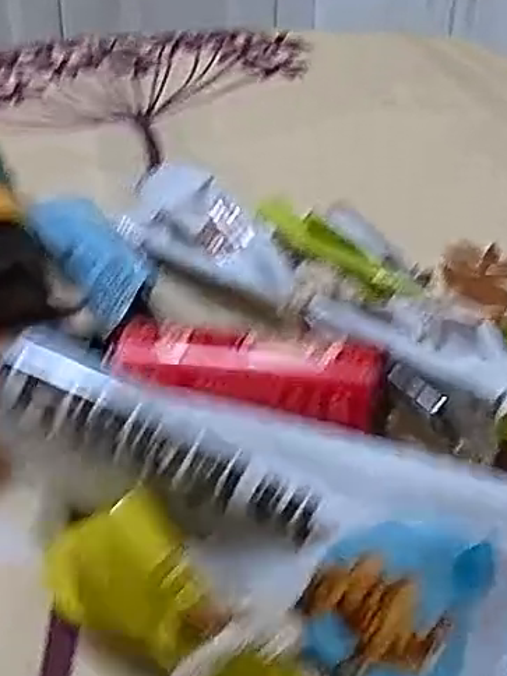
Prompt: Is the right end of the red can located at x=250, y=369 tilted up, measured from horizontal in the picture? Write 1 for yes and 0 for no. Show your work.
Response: Ends: right x=388, y=395; left x=110, y=345
Result: 0

